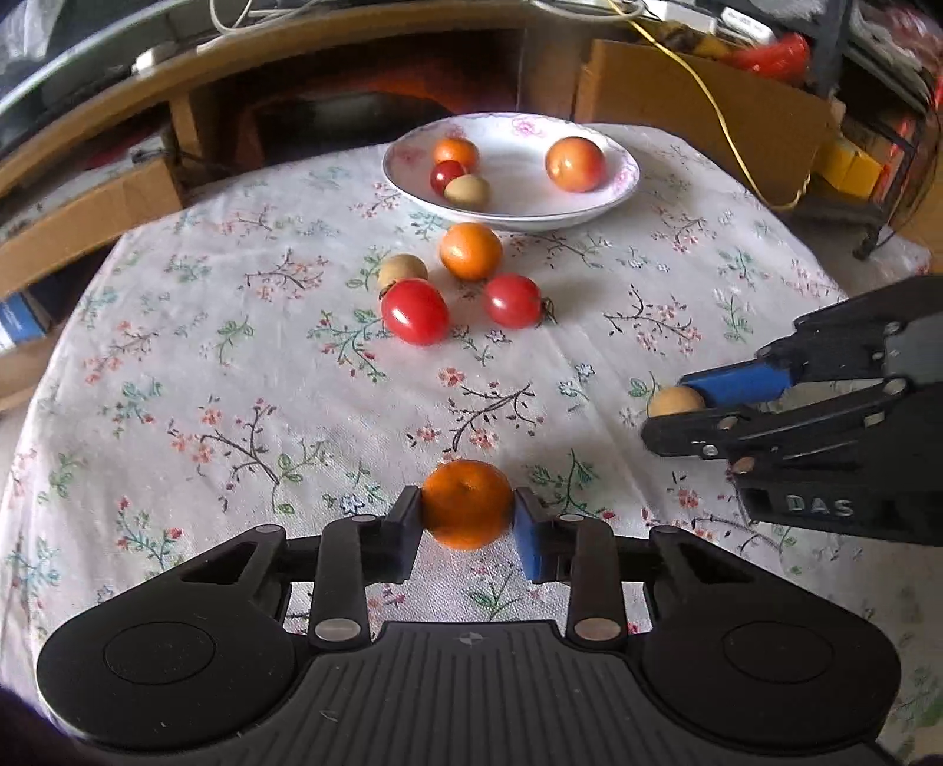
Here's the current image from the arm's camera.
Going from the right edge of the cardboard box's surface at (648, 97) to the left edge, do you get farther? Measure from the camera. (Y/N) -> N
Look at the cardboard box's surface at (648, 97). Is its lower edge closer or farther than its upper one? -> Farther
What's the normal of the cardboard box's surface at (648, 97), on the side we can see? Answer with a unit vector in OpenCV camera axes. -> (0.17, 0.78, -0.61)
